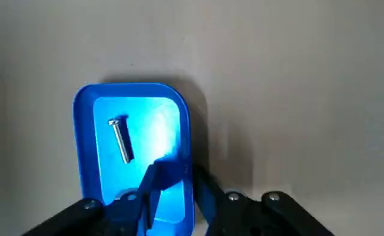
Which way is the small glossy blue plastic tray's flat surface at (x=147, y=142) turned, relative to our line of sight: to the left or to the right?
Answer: To the left
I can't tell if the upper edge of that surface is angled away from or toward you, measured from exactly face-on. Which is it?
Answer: Toward me
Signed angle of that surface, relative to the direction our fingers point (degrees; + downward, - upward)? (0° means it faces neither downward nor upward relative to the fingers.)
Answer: 1
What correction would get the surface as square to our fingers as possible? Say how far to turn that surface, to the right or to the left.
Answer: Turn it to the right by 19 deg
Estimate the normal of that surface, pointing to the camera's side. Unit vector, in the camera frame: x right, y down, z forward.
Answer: [-0.33, 0.23, -0.91]
